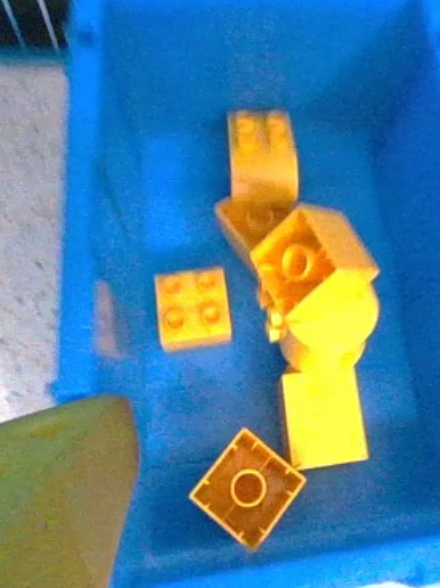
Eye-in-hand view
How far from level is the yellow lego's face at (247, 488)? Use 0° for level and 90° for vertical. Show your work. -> Normal (right, down, forward): x=0.07, y=-0.38, z=-0.92
Up: x=-0.02, y=-0.30, z=-0.95
Result: 8 degrees
